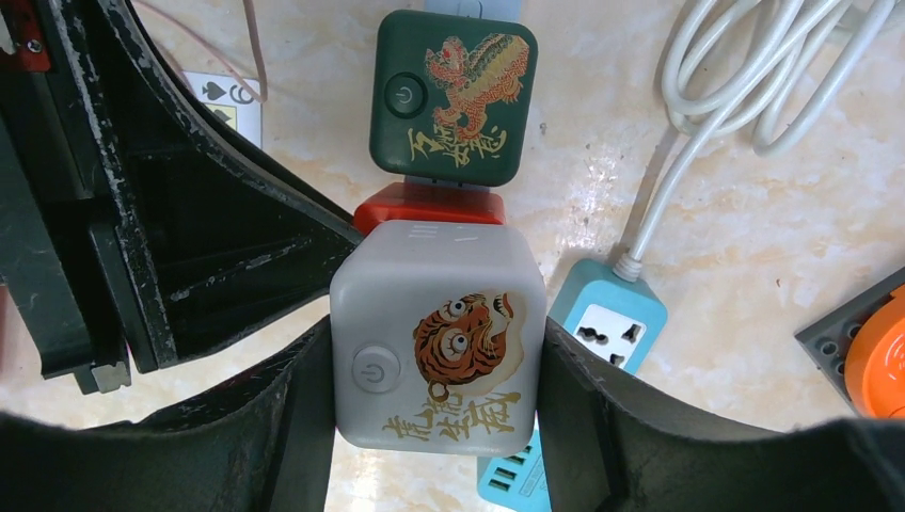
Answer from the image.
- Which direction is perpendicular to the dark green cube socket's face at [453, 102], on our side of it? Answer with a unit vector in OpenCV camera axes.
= (-0.07, 0.29, -0.95)
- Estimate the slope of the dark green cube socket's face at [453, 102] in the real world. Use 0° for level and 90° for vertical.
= 0°
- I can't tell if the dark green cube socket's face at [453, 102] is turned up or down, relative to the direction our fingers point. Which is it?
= up
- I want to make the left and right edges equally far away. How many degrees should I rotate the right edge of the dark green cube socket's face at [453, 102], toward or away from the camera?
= turn it 4° away from the camera
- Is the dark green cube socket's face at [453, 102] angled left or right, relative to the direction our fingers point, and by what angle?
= 5° left
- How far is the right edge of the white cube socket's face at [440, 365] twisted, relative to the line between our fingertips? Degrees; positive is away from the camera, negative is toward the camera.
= 0
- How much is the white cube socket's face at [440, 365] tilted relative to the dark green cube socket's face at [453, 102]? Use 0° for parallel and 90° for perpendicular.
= 6°
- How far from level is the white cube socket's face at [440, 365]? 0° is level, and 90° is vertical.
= 6°
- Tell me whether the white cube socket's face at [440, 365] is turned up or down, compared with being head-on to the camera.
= down
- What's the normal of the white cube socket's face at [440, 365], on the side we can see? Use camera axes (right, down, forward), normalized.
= (0.01, 0.23, -0.97)
